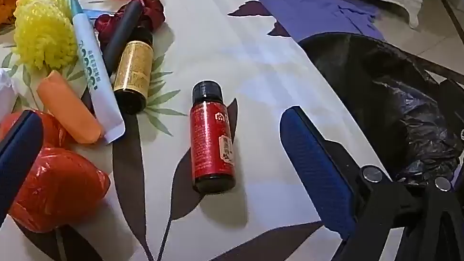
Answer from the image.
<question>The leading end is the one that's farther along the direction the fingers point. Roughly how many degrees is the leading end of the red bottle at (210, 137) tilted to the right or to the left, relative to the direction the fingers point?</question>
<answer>right by 3°</answer>
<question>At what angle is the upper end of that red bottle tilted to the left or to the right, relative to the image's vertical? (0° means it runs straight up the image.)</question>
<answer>left by 5°</answer>
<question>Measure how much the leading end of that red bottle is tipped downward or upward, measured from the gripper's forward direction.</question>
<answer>up by 23°</answer>
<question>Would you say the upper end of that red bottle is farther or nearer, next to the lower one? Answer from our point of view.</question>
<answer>farther</answer>
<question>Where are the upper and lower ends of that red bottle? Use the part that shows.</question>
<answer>(205, 80) and (214, 193)</answer>
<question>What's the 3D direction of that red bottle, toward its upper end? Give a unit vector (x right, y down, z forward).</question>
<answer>(-0.13, -0.84, 0.53)</answer>
